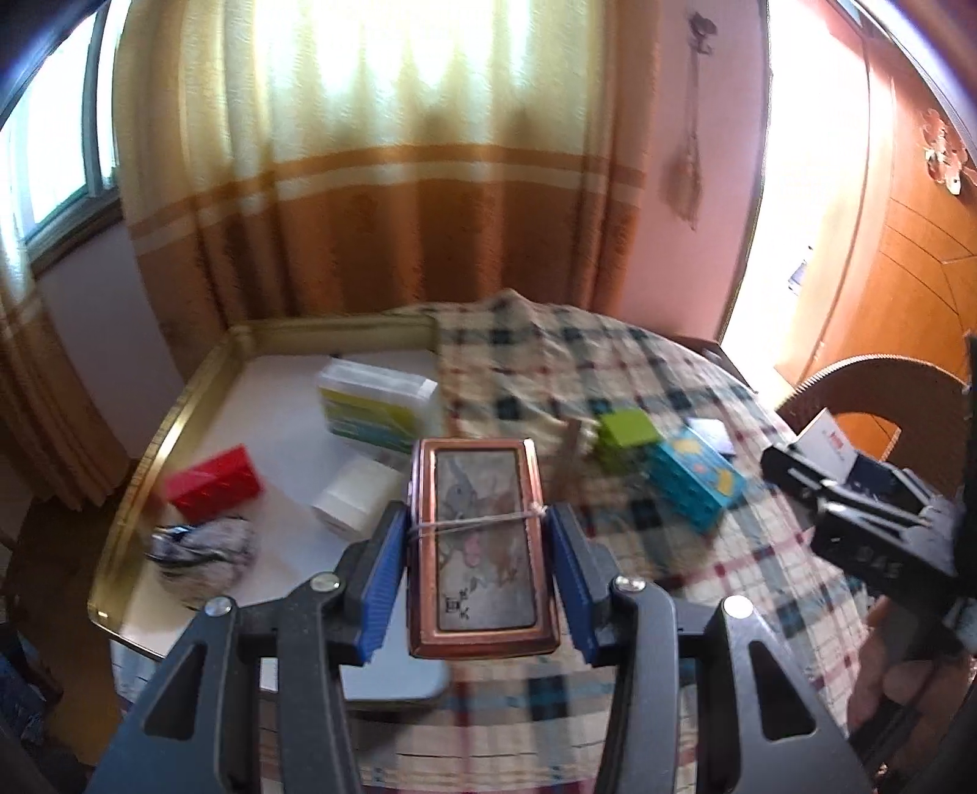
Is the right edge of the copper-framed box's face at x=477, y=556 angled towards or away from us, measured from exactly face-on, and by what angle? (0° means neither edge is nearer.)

away by 1 degree

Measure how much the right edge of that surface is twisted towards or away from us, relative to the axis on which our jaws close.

0 degrees

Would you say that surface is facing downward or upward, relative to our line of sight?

up

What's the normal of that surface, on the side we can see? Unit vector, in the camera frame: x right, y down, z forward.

x=0.04, y=-0.69, z=-0.73

